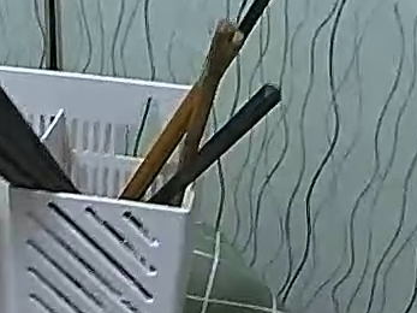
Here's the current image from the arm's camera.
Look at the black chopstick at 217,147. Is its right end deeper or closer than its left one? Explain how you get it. Ends: right 277,87; left 156,206
Axis, left to right (right, down, forward): x=0.46, y=-0.45, z=-0.77
Result: closer
